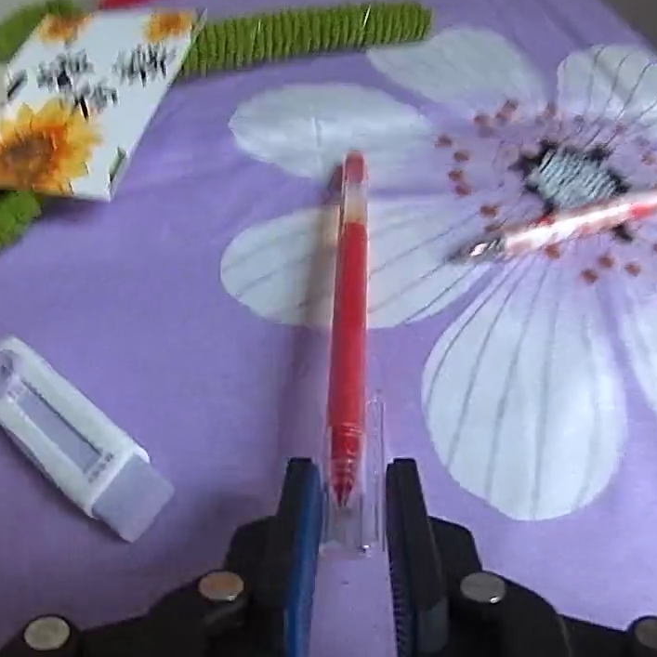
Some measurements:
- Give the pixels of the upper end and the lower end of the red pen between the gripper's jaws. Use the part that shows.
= (354,151) and (344,506)
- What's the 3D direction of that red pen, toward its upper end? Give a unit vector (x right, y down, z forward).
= (0.04, -0.81, 0.59)
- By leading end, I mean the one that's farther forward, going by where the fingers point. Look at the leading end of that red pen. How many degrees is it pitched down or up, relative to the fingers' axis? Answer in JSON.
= {"direction": "up", "degrees": 39}
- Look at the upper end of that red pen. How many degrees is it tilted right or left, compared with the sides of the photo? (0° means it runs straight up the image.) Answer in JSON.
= {"direction": "right", "degrees": 2}
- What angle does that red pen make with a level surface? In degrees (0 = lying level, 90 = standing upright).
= 5 deg
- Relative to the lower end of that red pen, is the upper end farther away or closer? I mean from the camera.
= farther away
